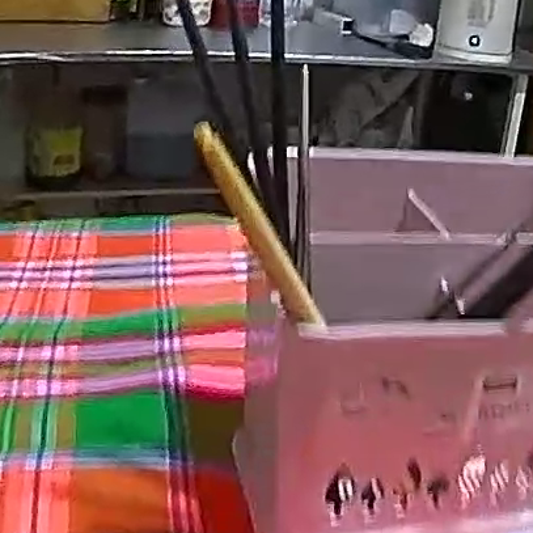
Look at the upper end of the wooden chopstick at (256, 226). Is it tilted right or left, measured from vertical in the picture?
left
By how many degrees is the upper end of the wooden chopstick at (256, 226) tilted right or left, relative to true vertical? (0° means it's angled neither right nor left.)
left by 31 deg
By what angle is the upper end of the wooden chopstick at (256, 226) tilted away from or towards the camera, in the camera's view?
towards the camera by 22 deg
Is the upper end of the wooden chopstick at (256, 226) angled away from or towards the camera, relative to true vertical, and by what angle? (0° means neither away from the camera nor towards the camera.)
towards the camera by 2 deg
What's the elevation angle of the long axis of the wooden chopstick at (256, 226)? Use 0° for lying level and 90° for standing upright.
59 deg
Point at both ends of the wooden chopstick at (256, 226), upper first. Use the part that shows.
(198, 123) and (315, 330)
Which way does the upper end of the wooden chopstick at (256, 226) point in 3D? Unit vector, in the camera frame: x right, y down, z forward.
x=-0.46, y=-0.79, z=-0.41
